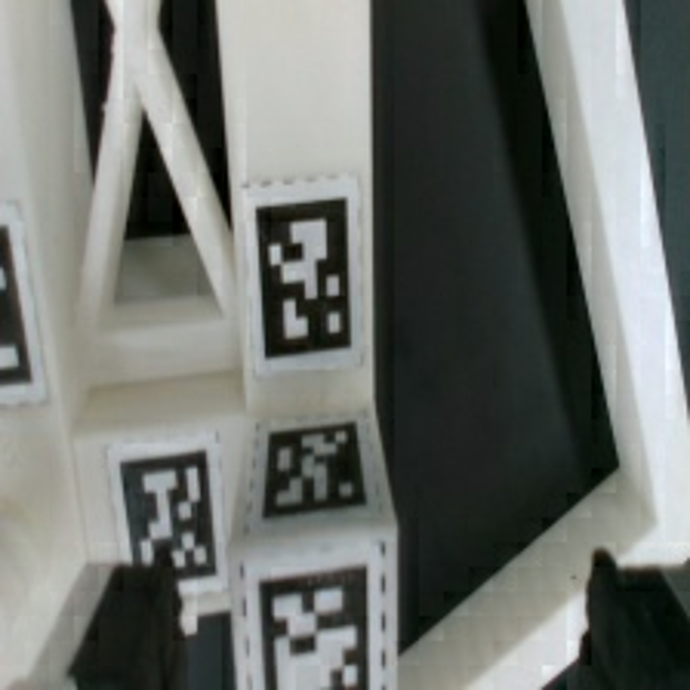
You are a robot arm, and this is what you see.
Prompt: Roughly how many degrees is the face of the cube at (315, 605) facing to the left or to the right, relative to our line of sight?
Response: to the right by 2 degrees

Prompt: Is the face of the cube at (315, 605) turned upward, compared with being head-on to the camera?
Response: no

